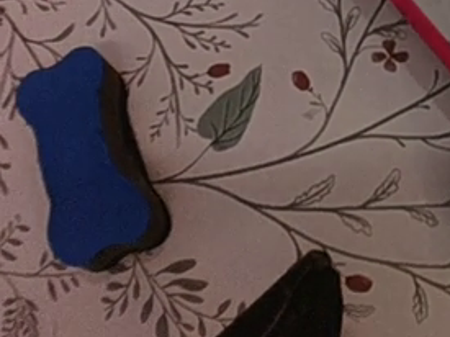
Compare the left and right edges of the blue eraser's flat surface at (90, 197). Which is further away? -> left
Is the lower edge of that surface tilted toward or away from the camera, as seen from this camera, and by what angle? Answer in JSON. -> {"direction": "toward", "degrees": 8}
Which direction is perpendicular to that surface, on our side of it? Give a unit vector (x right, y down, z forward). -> x=-0.26, y=-0.16, z=-0.95
